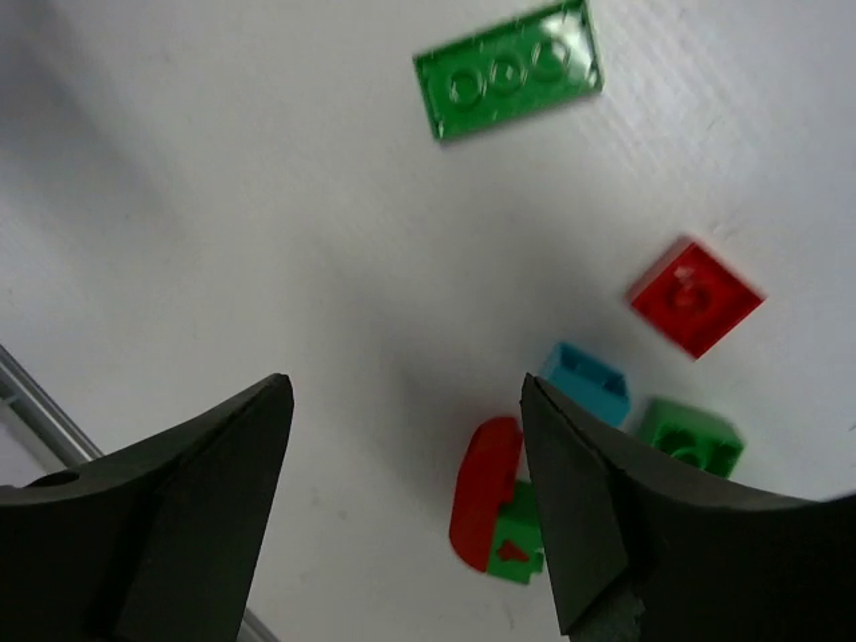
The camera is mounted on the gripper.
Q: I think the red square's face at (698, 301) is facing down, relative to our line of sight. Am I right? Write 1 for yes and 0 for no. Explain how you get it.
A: Normal (right, down, forward): x=-0.32, y=0.20, z=-0.93
Result: 1
